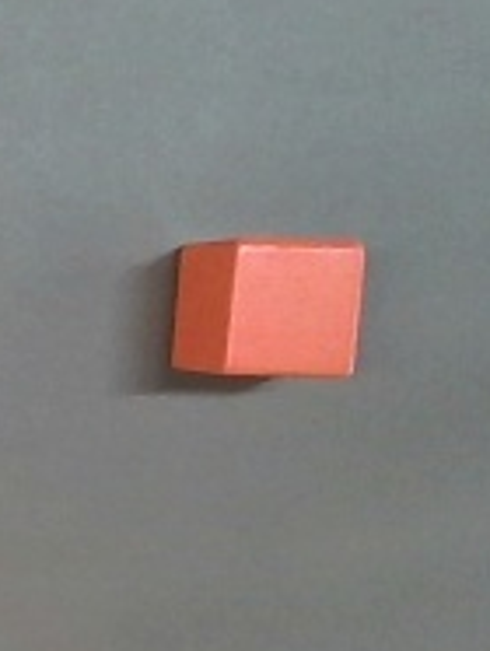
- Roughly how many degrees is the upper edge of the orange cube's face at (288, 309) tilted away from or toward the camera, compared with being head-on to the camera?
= 3° away
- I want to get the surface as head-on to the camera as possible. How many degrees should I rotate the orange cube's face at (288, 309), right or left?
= turn it 28° left
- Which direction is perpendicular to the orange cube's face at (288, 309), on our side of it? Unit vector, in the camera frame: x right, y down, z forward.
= (0.44, -0.03, -0.90)
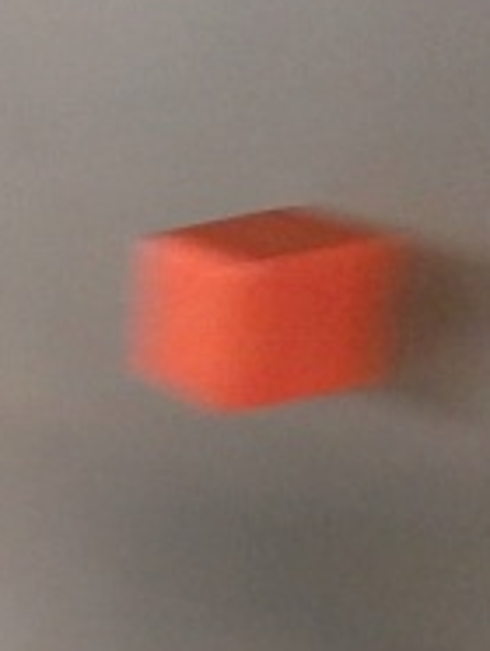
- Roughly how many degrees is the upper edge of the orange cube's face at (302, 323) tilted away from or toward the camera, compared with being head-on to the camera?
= 19° toward
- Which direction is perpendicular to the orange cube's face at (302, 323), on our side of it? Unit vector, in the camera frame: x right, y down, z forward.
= (0.51, 0.27, -0.82)
